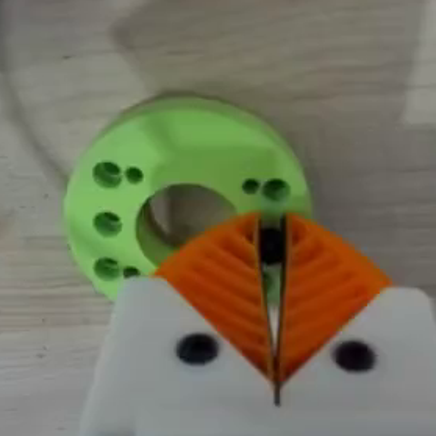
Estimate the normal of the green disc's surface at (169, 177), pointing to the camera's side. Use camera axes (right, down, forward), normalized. [-0.06, 0.40, -0.91]
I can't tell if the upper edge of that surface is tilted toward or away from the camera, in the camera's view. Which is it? Toward.
